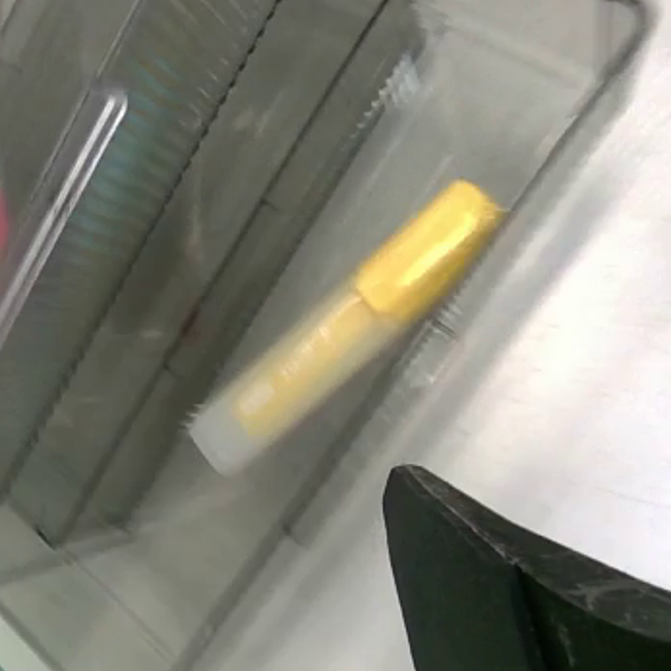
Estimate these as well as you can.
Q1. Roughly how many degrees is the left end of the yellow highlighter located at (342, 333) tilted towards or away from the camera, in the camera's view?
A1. 13 degrees away.

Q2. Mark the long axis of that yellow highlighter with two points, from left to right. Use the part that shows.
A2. (205, 456) and (492, 199)

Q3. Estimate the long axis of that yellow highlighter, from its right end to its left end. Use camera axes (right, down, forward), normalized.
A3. x=-0.72, y=0.66, z=0.21

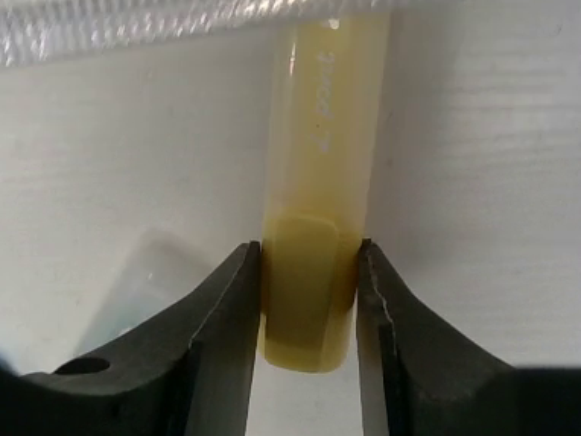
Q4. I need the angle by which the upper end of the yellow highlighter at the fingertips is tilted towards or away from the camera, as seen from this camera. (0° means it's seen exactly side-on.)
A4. 15 degrees towards.

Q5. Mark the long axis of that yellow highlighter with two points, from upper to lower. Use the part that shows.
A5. (331, 9) and (303, 371)

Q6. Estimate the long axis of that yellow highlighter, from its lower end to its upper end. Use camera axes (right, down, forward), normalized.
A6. x=0.06, y=-0.96, z=-0.28

